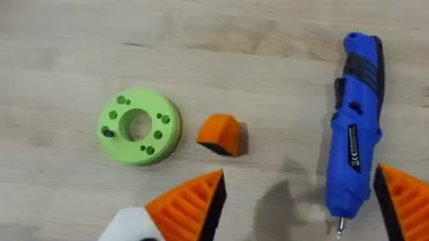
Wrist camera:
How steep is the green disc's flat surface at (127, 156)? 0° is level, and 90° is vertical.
0 degrees.

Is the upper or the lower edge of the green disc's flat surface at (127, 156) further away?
Upper.

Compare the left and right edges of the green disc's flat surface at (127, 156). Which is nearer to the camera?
Right.

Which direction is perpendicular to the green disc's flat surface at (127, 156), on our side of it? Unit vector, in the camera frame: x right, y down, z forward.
(-0.25, -0.25, -0.93)

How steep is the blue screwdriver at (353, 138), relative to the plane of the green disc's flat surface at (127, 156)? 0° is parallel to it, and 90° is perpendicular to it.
3 degrees.

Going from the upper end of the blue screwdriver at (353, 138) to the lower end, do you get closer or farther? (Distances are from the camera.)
Closer.

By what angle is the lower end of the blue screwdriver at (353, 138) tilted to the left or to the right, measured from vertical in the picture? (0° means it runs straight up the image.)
Left by 8 degrees.

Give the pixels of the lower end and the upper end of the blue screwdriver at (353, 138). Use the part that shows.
(339, 238) and (368, 32)

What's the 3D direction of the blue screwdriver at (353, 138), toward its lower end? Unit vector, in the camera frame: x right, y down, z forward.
(-0.22, 0.94, -0.24)

